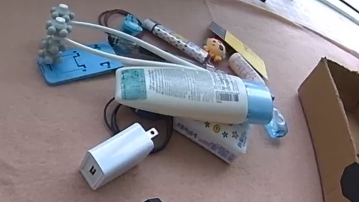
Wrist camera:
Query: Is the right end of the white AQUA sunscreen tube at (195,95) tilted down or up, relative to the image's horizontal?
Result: Down.
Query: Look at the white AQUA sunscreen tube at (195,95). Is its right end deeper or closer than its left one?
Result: Deeper.
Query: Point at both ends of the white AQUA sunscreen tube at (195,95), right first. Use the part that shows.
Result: (273,109) and (115,83)
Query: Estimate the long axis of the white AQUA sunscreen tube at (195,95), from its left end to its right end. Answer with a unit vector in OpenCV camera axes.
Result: [0.96, 0.14, 0.25]
